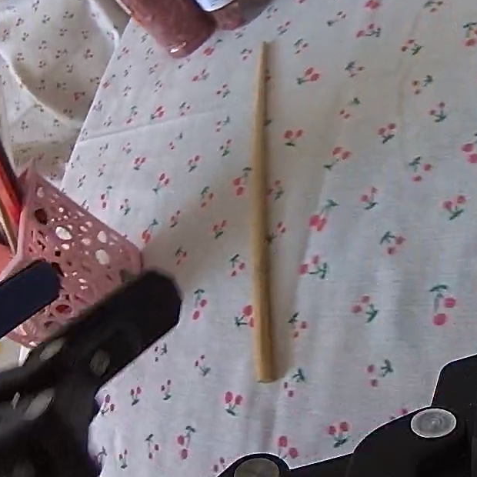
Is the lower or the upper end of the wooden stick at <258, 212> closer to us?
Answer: lower
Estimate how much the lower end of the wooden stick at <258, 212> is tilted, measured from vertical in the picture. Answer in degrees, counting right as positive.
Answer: 1
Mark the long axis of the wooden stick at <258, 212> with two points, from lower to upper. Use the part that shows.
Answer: <269, 381> and <265, 42>
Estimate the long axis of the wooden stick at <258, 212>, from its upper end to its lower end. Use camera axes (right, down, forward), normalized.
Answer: x=-0.01, y=0.83, z=-0.55
